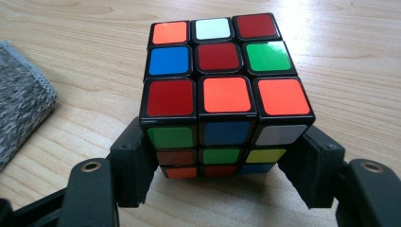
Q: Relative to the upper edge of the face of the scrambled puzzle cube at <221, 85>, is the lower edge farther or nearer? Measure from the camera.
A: Nearer.
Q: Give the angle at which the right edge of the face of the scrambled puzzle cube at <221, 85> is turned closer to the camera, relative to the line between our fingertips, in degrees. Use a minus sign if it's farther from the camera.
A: 2
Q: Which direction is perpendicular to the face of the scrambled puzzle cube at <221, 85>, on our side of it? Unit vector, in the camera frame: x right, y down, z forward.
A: (-0.02, -0.52, -0.86)
